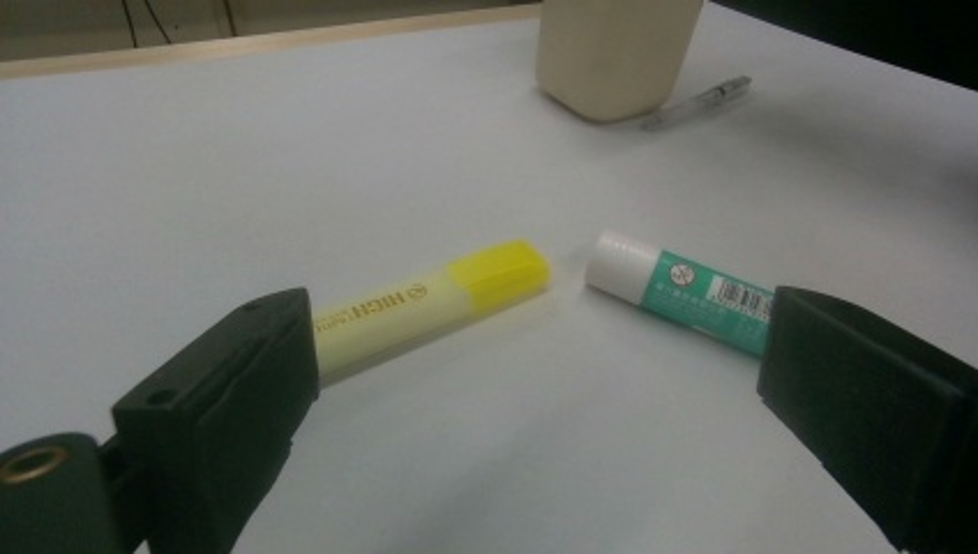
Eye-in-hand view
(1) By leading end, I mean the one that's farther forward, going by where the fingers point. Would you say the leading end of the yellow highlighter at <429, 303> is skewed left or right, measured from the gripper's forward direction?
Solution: right
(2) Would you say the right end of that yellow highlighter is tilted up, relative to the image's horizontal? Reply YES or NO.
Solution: YES
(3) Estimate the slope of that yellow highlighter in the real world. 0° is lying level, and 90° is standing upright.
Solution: 1°
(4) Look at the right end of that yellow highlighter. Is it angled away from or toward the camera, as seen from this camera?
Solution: away from the camera
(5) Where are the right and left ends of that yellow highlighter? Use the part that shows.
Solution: <544, 257> and <307, 351>
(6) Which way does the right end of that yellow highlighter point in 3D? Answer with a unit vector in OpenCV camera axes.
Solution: x=0.84, y=-0.33, z=0.43
